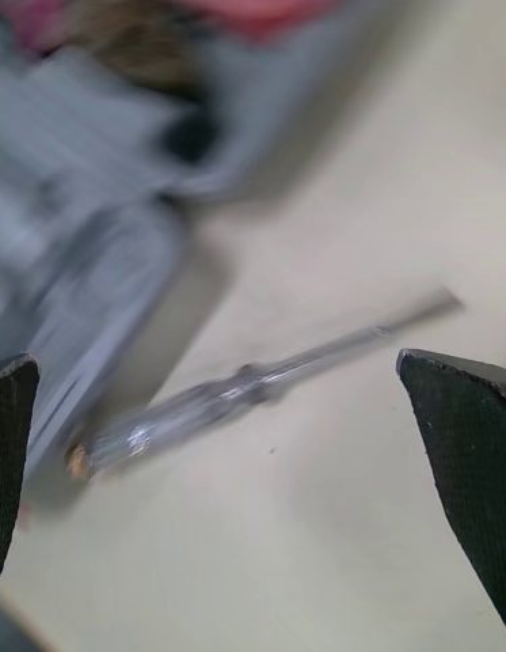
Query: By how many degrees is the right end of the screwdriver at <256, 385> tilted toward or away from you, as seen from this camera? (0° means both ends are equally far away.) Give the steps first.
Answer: Ends: right <459, 300>; left <66, 464>
Axis, left to right (right, down, forward): [0.91, -0.41, -0.07]
Result: 7 deg toward me
